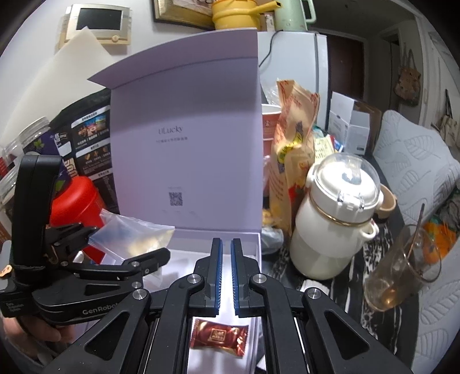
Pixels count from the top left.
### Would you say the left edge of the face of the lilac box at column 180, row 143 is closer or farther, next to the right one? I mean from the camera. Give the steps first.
Normal (right, down, forward): (-0.14, 0.22, -0.96)
Result: farther

